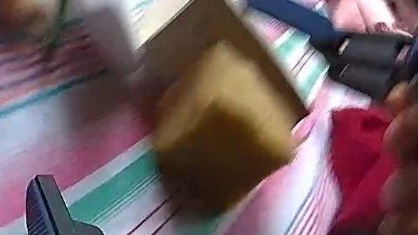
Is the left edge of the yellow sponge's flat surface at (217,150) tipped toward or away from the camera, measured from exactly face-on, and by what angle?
toward by 3°
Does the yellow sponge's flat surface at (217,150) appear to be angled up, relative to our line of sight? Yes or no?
no
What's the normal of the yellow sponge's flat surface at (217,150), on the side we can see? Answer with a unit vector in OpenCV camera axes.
[0.04, 0.62, -0.78]
